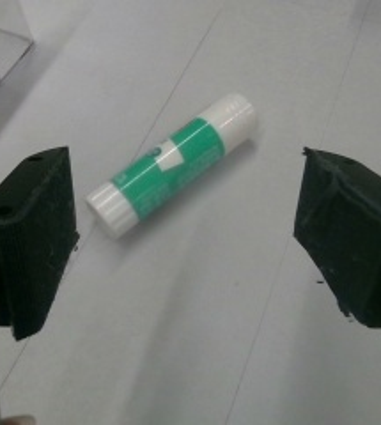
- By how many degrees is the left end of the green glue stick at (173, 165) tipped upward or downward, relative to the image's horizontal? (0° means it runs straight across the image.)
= 37 deg down
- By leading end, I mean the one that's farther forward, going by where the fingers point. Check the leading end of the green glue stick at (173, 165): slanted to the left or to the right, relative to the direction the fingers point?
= Right
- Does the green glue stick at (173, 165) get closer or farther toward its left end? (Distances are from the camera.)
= Closer
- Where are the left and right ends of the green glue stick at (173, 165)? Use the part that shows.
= (98, 221) and (251, 105)
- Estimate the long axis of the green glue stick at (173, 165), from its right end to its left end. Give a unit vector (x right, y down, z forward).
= (-0.74, 0.60, -0.30)
